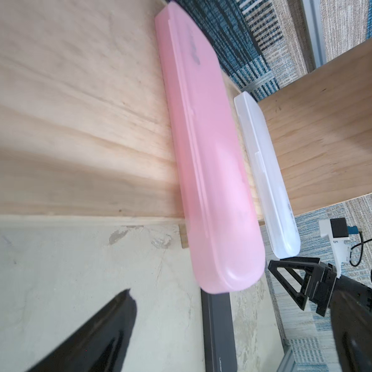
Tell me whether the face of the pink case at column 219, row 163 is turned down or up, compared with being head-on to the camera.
up
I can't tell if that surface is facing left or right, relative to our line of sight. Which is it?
right
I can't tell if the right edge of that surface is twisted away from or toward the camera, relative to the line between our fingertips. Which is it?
away
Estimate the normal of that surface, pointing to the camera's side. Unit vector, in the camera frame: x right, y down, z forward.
[0.72, -0.33, -0.62]
